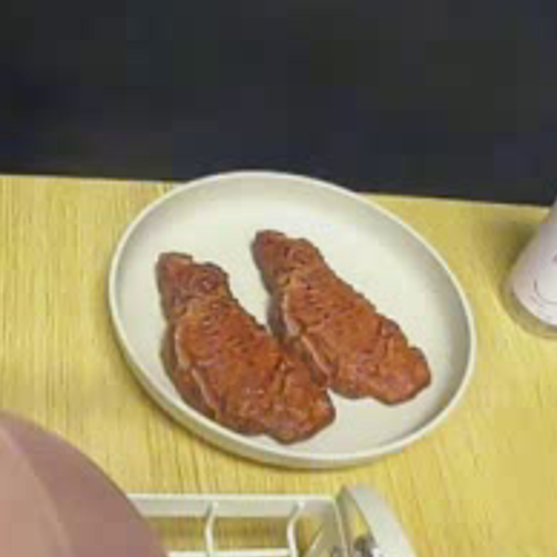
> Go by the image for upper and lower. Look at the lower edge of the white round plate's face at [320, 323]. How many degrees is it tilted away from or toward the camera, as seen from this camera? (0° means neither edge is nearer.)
40° toward
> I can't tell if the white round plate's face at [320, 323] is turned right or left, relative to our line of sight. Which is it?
right
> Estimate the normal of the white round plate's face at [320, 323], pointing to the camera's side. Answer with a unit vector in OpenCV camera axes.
(0.26, -0.65, -0.71)
